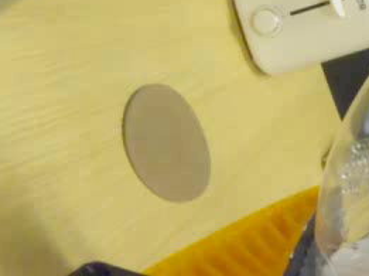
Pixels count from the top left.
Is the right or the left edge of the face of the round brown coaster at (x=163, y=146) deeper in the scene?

The right edge

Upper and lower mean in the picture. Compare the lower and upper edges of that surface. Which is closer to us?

The lower edge

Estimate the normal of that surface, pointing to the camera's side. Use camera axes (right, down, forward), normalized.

[0.79, -0.20, -0.57]

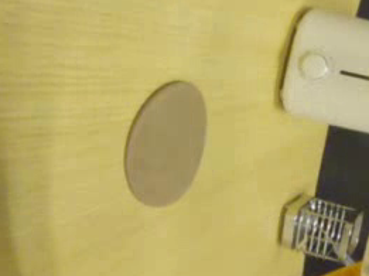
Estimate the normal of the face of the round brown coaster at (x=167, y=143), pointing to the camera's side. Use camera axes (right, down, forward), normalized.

[0.84, 0.24, -0.48]

